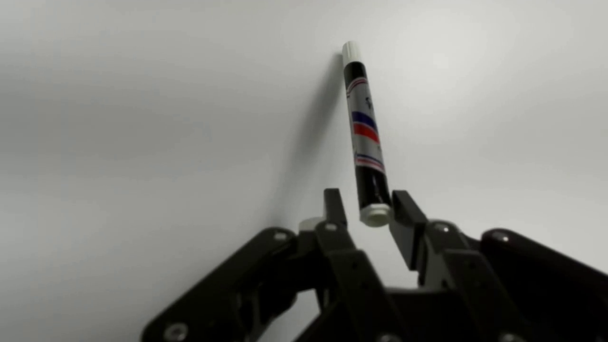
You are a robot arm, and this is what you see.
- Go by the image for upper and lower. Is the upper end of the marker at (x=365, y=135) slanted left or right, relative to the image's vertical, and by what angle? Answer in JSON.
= {"direction": "left", "degrees": 8}
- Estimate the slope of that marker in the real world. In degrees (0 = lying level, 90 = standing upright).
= 31 degrees
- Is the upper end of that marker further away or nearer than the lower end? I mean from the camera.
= further away
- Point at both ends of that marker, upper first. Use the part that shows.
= (x=352, y=40) and (x=378, y=226)
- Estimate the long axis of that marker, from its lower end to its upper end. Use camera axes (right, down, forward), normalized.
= [0.02, -0.77, 0.64]
